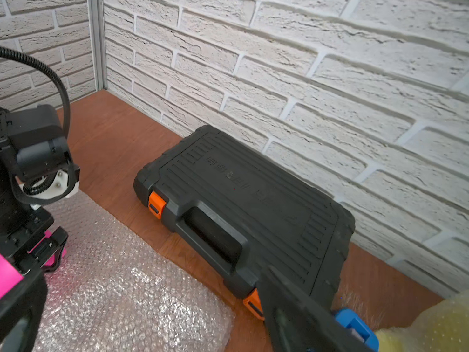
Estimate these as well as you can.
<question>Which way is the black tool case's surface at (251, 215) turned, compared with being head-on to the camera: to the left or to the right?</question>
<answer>right</answer>
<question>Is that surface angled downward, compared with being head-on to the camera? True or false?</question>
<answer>false</answer>
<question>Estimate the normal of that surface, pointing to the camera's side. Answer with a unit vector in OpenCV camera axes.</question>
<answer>x=0.34, y=-0.67, z=-0.67</answer>
